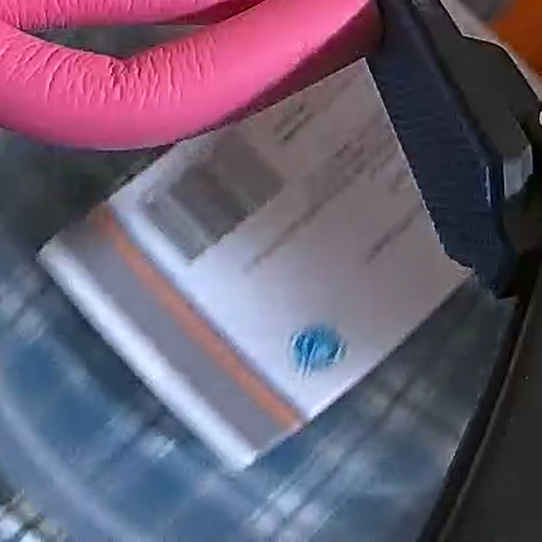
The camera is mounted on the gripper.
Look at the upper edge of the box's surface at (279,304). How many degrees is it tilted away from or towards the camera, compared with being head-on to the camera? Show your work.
Normal (right, down, forward): (0.02, 0.04, -1.00)
Result: Towards the camera by 5°
